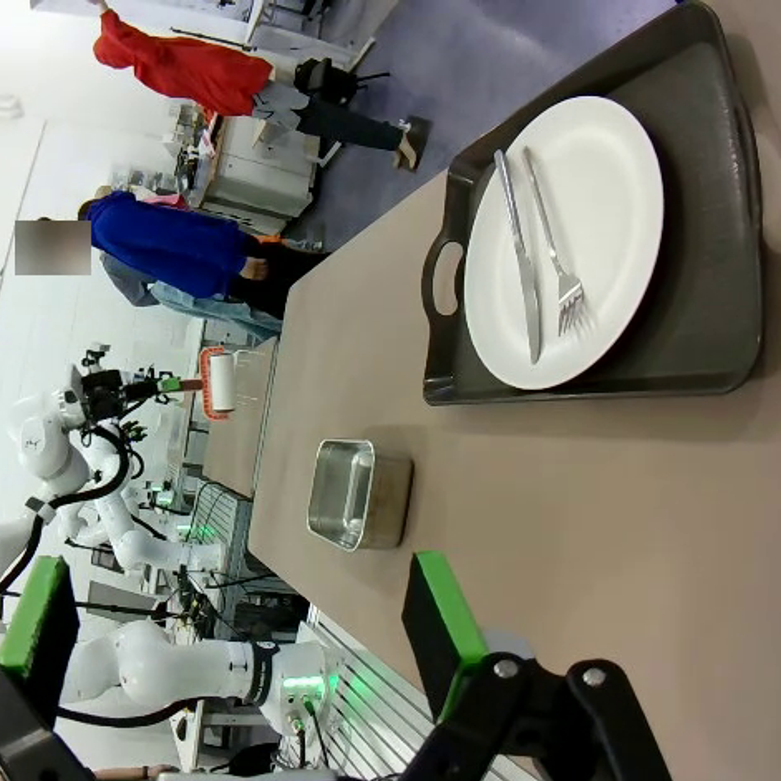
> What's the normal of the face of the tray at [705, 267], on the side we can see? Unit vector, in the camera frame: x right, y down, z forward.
(-0.85, -0.19, -0.50)
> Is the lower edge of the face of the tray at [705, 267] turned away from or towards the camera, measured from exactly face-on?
Towards the camera.
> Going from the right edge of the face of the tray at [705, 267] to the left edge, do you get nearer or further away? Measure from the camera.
Further away.
